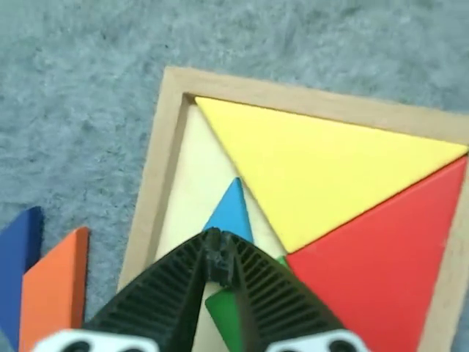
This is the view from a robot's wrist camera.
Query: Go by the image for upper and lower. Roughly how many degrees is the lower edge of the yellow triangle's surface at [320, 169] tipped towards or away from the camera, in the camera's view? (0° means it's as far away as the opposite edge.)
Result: 2° towards
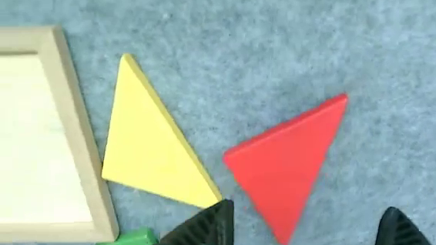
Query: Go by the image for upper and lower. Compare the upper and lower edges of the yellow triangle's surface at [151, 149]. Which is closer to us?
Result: Upper
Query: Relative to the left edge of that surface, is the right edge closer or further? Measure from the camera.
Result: Closer
